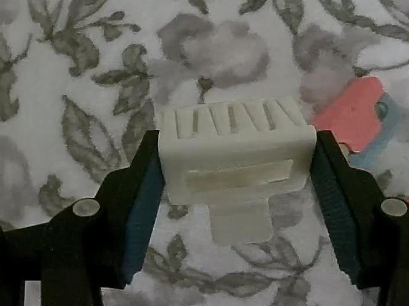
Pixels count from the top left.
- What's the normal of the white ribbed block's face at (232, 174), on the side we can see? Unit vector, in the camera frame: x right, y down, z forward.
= (0.07, 0.70, -0.71)
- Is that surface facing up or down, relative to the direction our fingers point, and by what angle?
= Down by 13 degrees
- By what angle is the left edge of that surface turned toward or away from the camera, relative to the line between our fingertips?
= Toward the camera by 7 degrees
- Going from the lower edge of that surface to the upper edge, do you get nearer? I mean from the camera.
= Yes
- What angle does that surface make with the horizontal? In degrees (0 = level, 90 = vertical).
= 49 degrees
